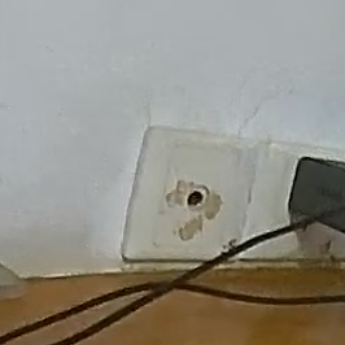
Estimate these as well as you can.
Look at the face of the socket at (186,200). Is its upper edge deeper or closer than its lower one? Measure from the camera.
Closer

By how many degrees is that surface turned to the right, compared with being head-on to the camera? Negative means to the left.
35

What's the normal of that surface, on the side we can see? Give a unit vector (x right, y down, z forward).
x=0.55, y=0.18, z=-0.81

